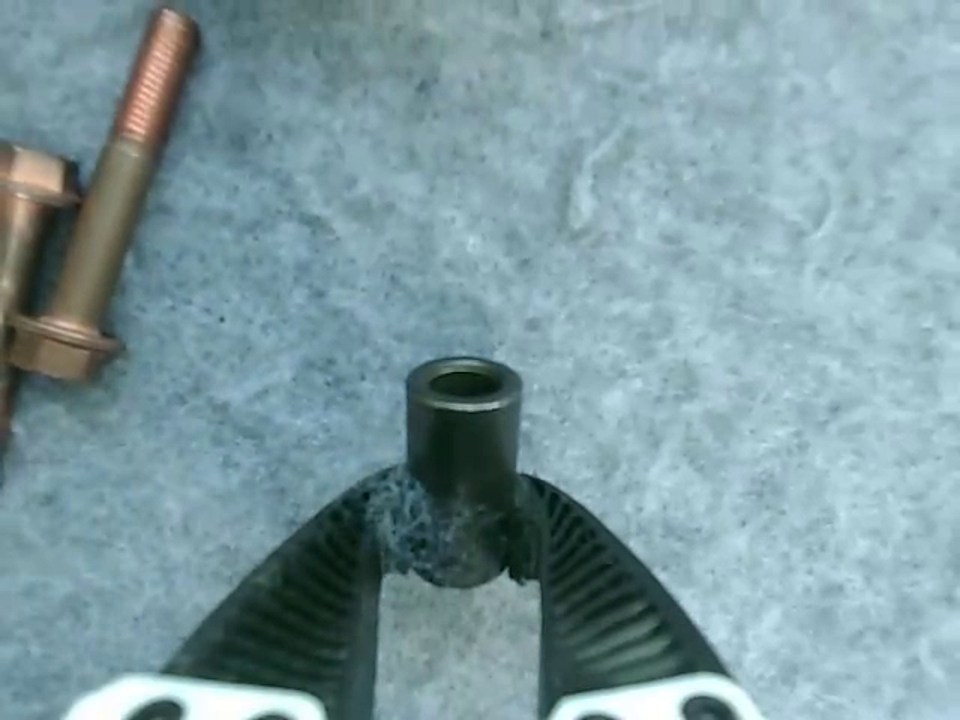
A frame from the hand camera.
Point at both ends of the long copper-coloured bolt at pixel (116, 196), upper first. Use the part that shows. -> (181, 13) and (53, 376)
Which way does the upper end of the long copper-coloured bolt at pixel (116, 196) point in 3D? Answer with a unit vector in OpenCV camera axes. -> x=0.27, y=-0.96, z=0.10
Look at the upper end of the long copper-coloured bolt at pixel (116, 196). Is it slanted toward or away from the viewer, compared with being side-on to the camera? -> Away.
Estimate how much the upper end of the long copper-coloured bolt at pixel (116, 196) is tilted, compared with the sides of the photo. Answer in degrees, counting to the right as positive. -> 19
